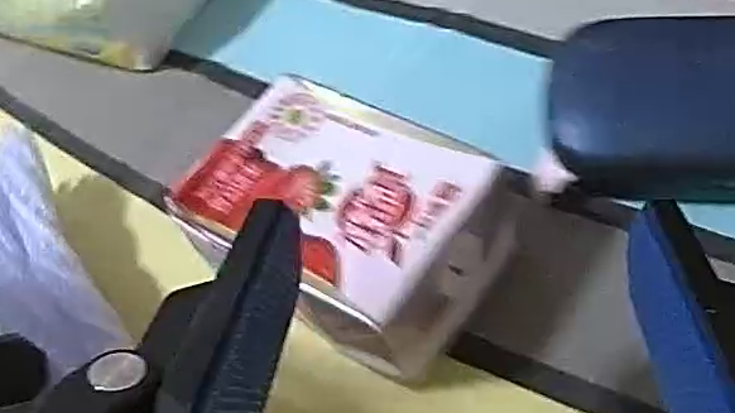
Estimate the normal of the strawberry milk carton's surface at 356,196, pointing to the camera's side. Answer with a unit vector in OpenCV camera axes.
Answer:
[-0.23, -0.56, -0.79]
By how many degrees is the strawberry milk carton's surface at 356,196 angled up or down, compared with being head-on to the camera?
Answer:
36 degrees up
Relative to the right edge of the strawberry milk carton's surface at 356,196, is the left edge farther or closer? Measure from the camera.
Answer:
Farther
